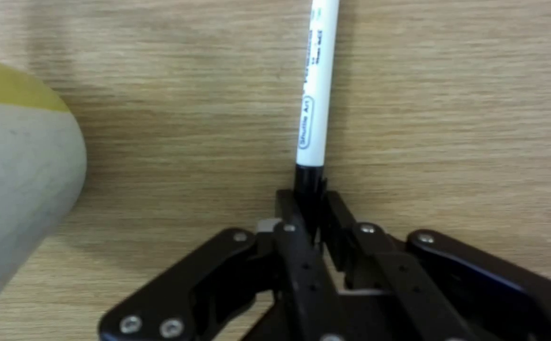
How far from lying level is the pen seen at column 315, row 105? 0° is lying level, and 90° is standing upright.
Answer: 2°
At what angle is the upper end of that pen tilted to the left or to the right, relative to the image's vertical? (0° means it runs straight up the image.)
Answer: right by 4°
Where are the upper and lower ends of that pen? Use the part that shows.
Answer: column 323, row 0 and column 307, row 199
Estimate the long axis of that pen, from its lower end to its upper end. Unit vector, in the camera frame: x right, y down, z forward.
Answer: (0.06, -0.98, -0.17)
